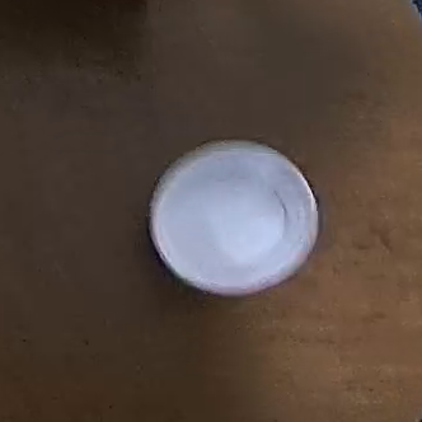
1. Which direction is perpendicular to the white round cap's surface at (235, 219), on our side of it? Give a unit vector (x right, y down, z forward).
(0.18, -0.18, -0.97)
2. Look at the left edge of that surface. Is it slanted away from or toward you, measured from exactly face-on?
Toward me.
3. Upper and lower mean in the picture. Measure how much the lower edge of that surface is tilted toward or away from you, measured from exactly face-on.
10 degrees toward me.
